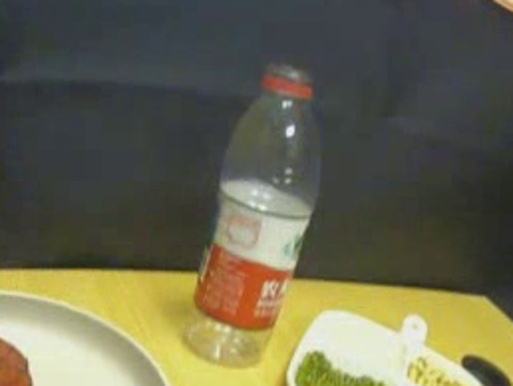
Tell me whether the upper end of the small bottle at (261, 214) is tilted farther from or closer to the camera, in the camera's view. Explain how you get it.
Ends: upper (285, 64); lower (220, 363)
Axis, lower to upper (right, down, forward): [0.23, -0.97, -0.11]
Result: closer
